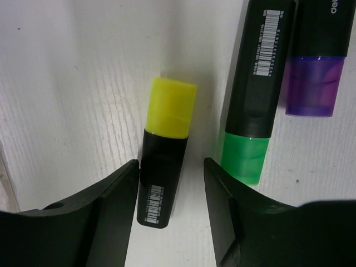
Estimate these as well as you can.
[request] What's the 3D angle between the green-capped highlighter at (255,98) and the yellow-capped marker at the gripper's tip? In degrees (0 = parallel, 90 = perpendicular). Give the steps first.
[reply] Ends: lower (239,182); upper (273,0)
Axis, upper to lower (right, down, forward): (-0.09, 0.96, 0.27)
Other ends: upper (173,79); lower (152,227)
Other axis, lower to upper: (0.15, -0.93, -0.33)
Result: 5°
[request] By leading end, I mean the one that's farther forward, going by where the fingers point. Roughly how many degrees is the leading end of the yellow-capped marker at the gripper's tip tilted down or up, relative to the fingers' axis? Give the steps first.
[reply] Ends: upper (173,79); lower (152,227)
Axis, lower to upper (right, down, forward): (0.15, -0.93, -0.33)
Fingers: (0.00, -0.76, 0.65)
Result: Up by 60°
